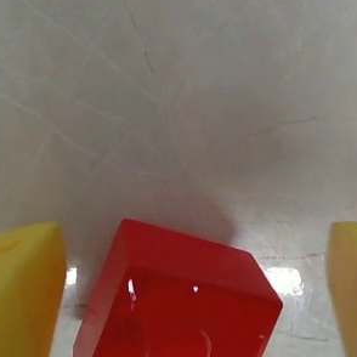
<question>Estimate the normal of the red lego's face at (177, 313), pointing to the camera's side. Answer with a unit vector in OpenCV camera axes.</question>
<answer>x=0.14, y=0.29, z=-0.95</answer>
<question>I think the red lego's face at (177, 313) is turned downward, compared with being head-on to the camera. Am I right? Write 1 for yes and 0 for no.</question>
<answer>1</answer>
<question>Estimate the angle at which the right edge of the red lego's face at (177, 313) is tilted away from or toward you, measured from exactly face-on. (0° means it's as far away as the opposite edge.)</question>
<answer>Away by 10 degrees.</answer>
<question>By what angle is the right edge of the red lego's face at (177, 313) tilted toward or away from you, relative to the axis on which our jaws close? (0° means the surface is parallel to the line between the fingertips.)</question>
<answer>Away by 10 degrees.</answer>
